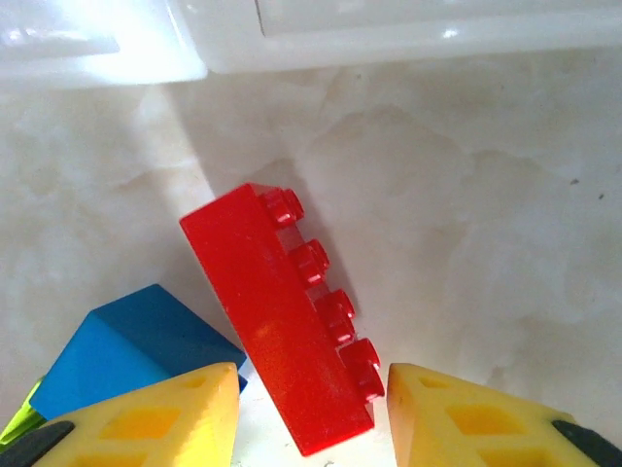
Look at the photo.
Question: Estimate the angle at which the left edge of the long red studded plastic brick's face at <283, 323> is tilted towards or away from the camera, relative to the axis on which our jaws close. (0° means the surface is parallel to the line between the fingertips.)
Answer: 1° away

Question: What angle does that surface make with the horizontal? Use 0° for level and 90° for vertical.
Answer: 6°

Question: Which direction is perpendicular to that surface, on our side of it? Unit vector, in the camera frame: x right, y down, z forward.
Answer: [-0.02, 0.04, -1.00]

